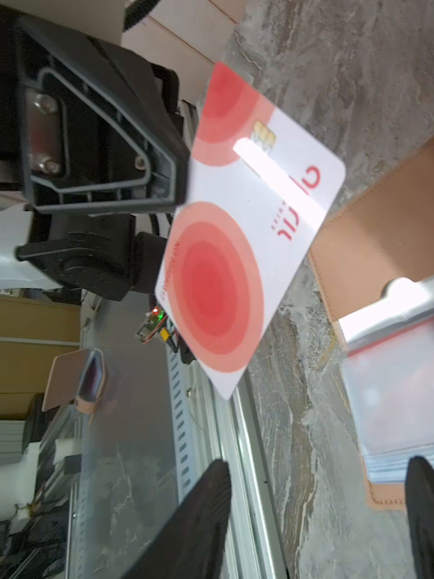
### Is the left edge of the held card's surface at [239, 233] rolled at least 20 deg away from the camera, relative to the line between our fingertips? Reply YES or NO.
YES

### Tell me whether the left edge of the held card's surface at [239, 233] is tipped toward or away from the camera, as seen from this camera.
Away

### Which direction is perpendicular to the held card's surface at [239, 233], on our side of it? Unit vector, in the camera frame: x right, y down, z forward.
x=-0.80, y=0.16, z=-0.58

